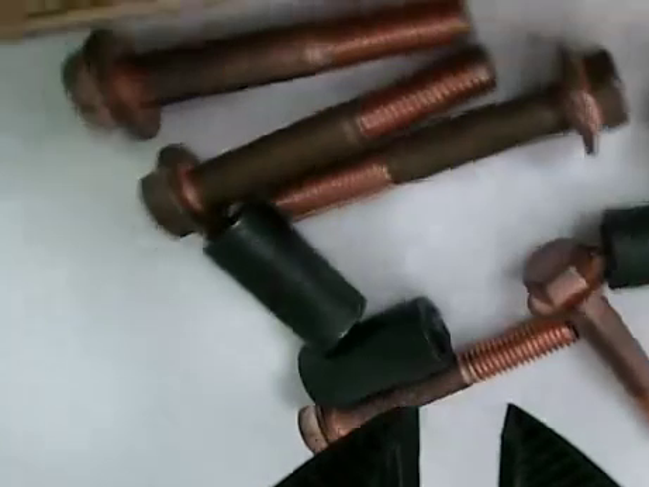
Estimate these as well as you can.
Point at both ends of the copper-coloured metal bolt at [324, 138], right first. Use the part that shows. [492, 67] and [149, 211]
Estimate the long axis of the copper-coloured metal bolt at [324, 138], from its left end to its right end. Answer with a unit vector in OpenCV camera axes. x=0.89, y=-0.37, z=-0.27
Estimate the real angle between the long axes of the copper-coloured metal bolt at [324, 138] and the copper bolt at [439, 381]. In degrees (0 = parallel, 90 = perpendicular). 4 degrees
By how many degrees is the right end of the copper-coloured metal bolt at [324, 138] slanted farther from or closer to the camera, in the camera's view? 13 degrees closer
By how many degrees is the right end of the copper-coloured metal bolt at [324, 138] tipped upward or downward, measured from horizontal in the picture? 23 degrees up
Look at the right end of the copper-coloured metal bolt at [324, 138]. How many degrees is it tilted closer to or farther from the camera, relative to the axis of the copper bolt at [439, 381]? 1 degree farther
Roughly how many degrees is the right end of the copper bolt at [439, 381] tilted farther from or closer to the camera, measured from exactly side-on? 13 degrees closer
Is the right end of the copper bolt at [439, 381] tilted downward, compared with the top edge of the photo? no
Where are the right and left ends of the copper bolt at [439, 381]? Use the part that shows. [573, 324] and [303, 440]
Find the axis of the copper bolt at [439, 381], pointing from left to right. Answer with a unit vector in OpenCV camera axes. x=0.85, y=-0.43, z=-0.29
